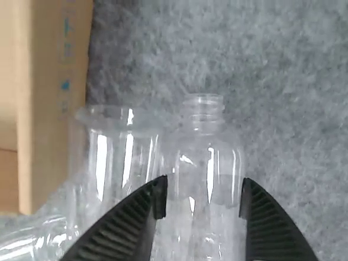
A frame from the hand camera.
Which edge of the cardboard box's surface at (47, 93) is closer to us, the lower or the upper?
the upper edge
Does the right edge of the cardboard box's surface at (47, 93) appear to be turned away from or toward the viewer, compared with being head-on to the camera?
away from the viewer
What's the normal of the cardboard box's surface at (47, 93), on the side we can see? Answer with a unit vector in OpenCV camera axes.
[0.98, 0.18, -0.01]
